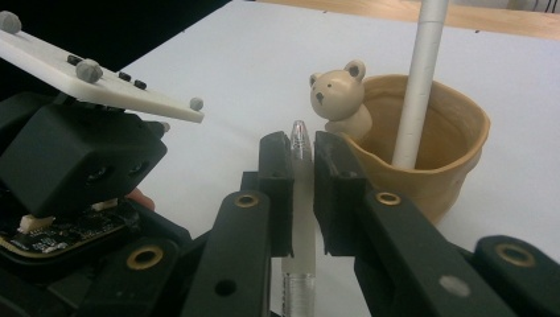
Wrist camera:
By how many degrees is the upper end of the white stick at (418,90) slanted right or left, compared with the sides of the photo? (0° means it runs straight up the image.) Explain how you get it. Ends: upper (435,0); lower (402,167)
Result: Right by 11 degrees
